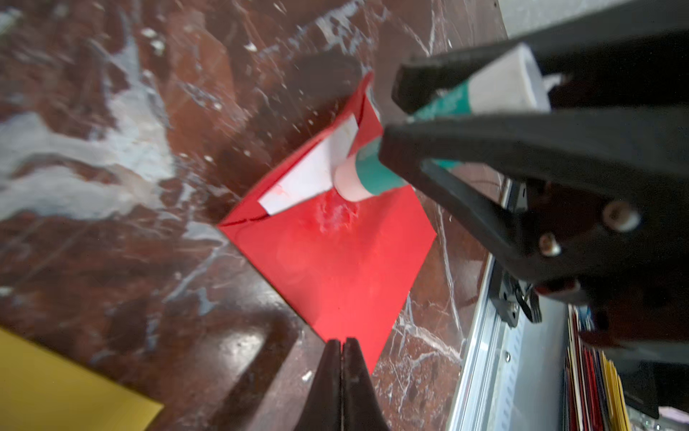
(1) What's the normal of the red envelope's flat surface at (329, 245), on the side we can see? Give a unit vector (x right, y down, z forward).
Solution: (0.66, -0.03, -0.75)
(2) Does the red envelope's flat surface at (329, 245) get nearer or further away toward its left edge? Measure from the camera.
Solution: nearer
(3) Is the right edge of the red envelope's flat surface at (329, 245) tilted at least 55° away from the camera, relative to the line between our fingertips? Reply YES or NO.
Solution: NO
